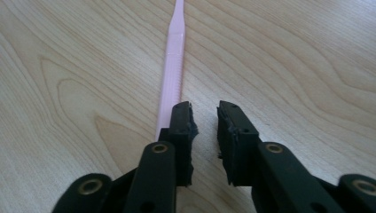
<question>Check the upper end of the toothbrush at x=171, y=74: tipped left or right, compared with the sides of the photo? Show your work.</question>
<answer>Ends: upper x=182, y=0; lower x=161, y=141
Result: Right.</answer>
